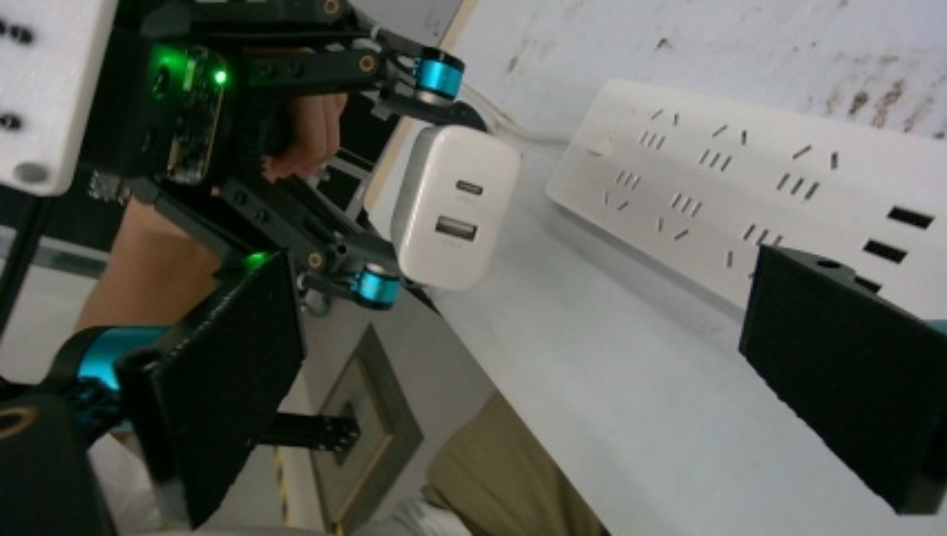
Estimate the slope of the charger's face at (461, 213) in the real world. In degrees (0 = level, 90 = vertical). 65 degrees
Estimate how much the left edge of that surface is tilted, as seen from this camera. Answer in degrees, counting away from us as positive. -6
